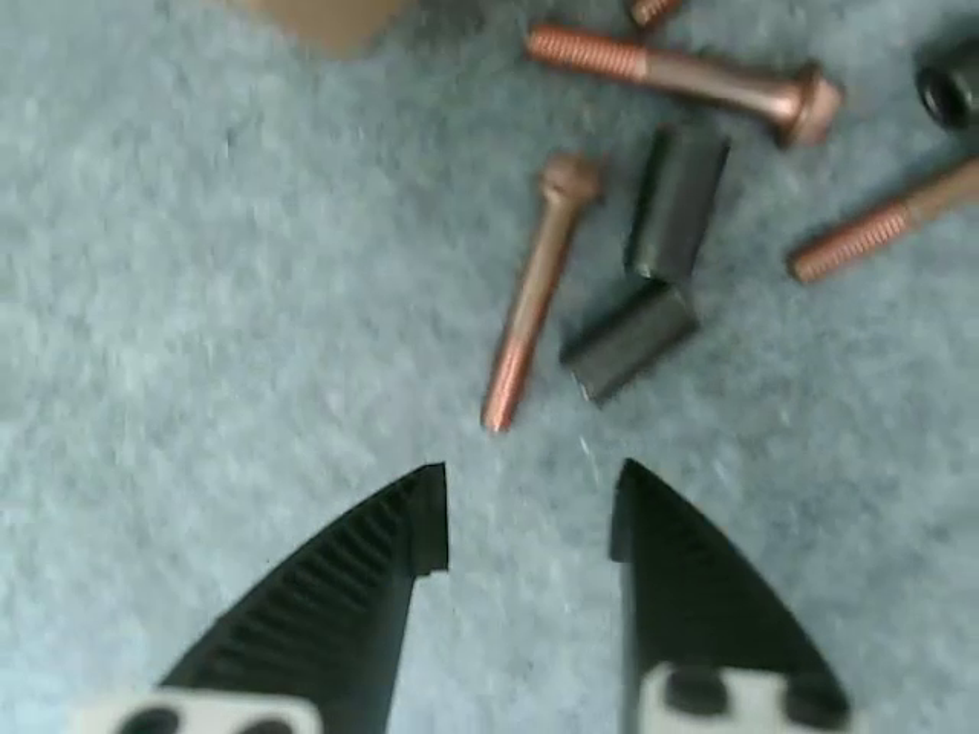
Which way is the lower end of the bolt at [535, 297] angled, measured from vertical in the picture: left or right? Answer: Left.
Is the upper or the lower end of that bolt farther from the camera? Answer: Lower.
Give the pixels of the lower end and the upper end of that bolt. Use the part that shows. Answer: [491, 431] and [581, 156]
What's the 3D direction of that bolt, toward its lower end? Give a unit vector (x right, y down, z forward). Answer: [-0.28, 0.89, 0.35]
